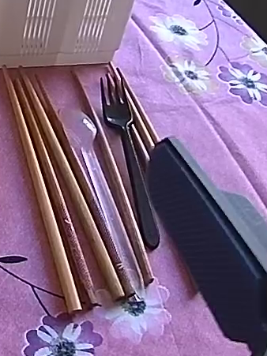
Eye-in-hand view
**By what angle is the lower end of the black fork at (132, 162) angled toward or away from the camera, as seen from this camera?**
36° toward

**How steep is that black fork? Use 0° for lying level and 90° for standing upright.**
2°

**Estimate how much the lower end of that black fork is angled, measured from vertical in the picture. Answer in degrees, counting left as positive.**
-15

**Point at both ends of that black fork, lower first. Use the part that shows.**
(154, 249) and (107, 75)

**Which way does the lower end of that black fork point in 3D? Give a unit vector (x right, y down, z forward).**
(0.23, 0.81, -0.54)

